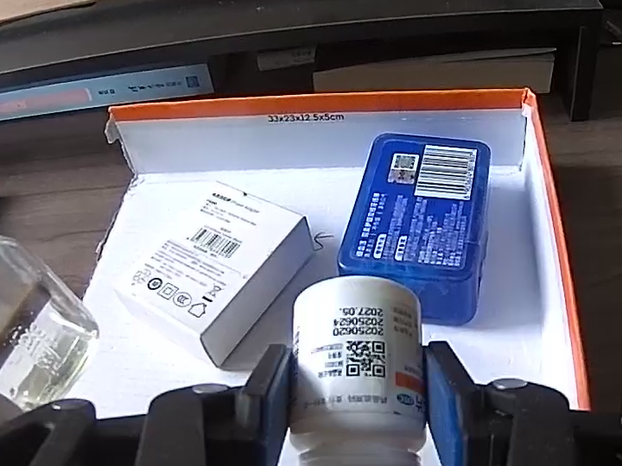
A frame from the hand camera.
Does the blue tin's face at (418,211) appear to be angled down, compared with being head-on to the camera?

nope

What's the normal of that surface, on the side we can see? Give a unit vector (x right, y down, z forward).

[-0.16, -0.67, -0.73]

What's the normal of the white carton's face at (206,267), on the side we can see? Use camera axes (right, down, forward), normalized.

[-0.17, -0.67, -0.73]

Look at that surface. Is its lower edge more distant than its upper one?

nope

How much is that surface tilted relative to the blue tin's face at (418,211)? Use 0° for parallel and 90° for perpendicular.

1 deg

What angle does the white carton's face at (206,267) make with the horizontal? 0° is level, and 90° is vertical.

1 deg

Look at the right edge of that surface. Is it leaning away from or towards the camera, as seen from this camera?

towards the camera

